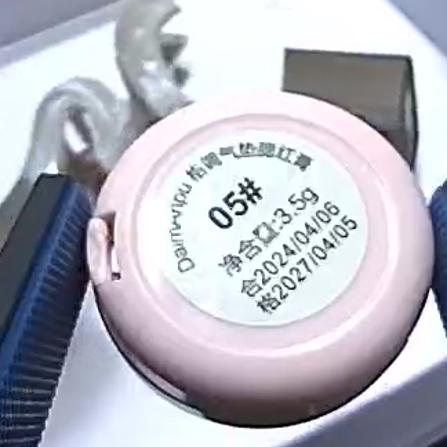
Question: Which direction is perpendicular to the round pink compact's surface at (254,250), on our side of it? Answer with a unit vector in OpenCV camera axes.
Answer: (-0.04, -0.38, -0.92)

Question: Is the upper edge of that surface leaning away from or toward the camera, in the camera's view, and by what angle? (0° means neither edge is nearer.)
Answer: 21° away from the camera

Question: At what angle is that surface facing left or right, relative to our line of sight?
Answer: 0°

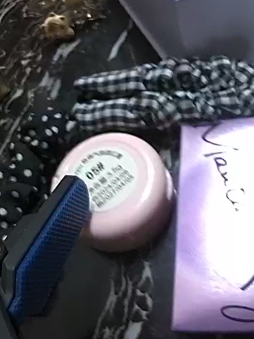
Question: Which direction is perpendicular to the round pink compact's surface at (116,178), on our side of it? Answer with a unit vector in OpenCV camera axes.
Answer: (-0.28, -0.50, -0.82)

